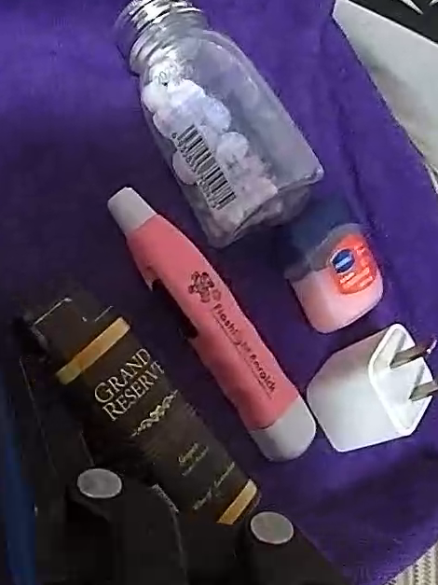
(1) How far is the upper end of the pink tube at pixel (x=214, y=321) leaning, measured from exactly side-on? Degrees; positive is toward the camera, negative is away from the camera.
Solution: 6
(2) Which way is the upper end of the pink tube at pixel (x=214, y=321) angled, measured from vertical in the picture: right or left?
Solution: left
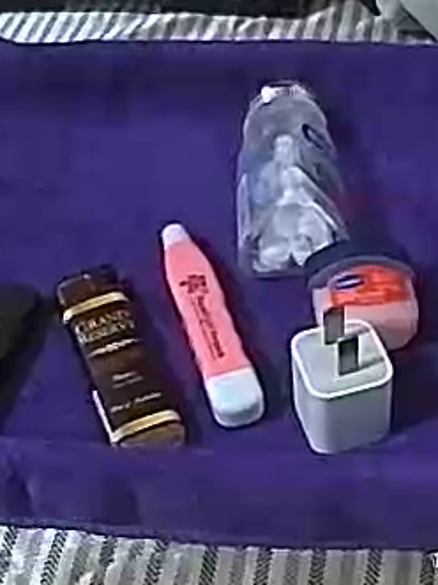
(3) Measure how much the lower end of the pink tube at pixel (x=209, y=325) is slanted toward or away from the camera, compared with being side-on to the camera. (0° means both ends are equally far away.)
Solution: toward by 42°
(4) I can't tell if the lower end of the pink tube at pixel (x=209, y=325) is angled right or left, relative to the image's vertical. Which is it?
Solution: right
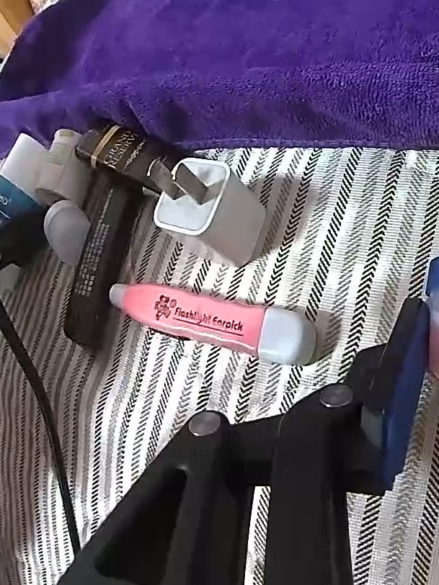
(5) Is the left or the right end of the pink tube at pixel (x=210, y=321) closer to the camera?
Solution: right
